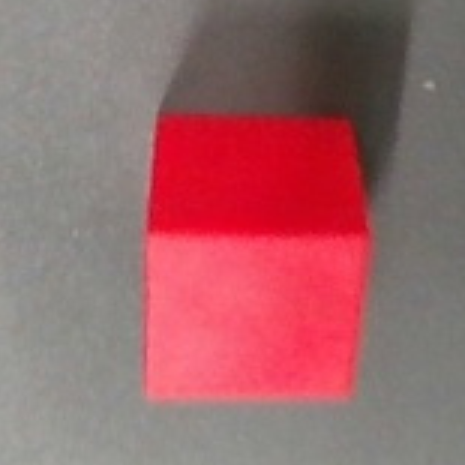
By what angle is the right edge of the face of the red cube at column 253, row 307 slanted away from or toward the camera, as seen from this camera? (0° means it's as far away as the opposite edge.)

2° away

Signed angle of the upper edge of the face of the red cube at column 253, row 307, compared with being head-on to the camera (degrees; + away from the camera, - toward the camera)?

-39

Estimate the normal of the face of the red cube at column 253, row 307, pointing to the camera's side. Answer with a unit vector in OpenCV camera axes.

(0.01, 0.58, -0.81)

